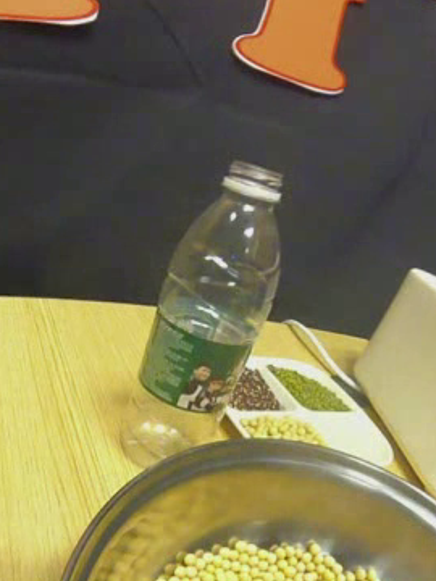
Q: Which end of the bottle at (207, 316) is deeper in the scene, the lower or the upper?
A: Lower
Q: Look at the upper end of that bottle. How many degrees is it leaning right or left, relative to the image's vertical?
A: 18° right
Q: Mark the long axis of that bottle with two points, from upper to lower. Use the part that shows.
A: (252, 164) and (152, 469)
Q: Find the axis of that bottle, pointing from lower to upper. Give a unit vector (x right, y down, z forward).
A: [0.29, -0.94, -0.17]
